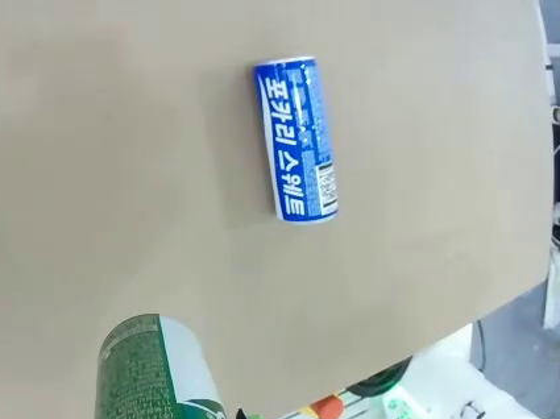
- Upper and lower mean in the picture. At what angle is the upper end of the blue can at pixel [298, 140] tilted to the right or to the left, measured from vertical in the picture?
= To the left by 8 degrees
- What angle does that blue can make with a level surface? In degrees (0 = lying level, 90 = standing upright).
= 2 degrees
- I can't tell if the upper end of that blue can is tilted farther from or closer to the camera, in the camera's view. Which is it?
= Closer to the camera
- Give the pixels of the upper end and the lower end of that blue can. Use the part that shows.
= [285, 58] and [307, 223]
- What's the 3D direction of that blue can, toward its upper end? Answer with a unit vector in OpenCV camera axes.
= [-0.10, -0.95, -0.29]
